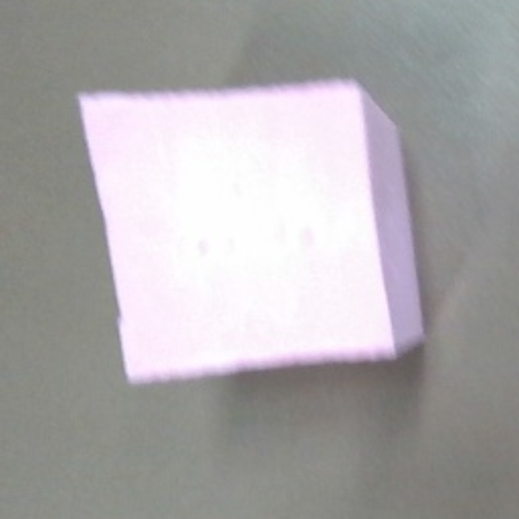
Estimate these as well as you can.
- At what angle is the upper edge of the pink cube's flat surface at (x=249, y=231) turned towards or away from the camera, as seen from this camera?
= away from the camera by 3 degrees
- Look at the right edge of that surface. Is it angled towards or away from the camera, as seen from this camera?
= towards the camera
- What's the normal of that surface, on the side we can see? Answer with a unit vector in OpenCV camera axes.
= [-0.31, -0.02, -0.95]
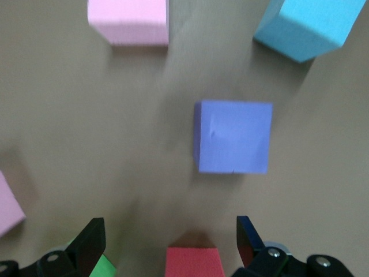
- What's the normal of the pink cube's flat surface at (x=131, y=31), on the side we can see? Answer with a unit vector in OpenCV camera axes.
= [0.01, 0.99, 0.10]
